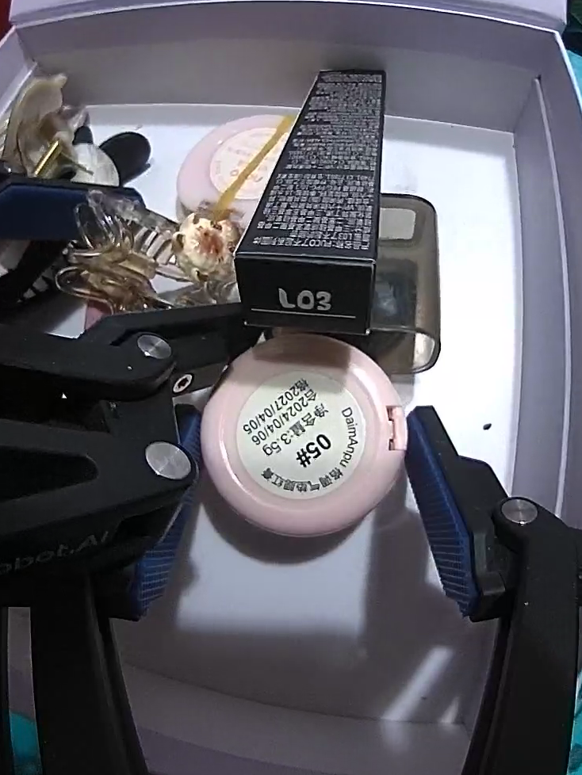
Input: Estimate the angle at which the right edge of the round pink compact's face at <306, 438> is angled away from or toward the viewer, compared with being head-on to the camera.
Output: 6 degrees toward
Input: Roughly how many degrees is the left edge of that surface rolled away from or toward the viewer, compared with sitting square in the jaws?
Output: 7 degrees away
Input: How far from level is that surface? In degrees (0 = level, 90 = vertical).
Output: 3 degrees
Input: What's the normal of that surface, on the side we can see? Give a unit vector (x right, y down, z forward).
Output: (-0.14, -0.17, -0.98)
